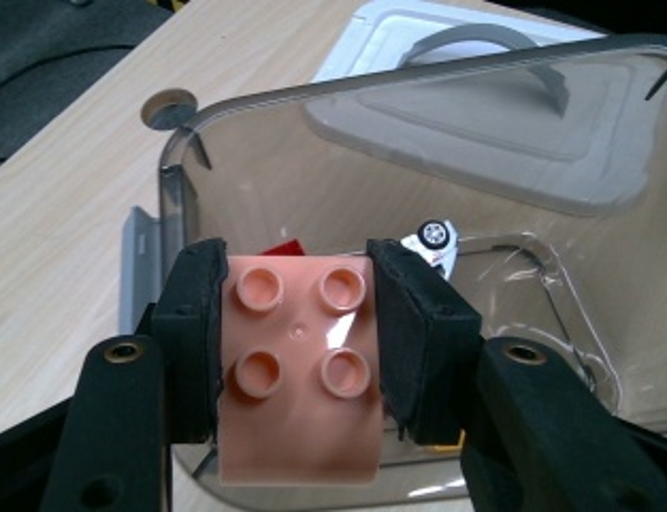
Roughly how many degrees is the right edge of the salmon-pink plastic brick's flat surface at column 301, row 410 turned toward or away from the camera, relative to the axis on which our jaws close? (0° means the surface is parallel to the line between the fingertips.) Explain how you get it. Normal (right, down, forward): x=0.16, y=-0.26, z=-0.95
Line between the fingertips: x=0.99, y=0.00, z=0.17
Result: 0 deg
